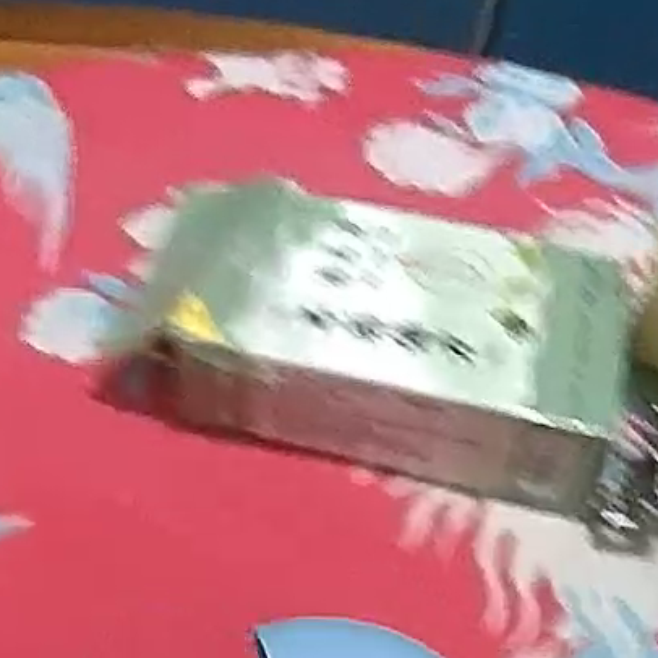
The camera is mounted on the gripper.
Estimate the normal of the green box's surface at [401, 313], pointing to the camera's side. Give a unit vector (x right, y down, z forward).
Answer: [0.07, -0.75, -0.66]
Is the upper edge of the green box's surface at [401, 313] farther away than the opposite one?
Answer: yes
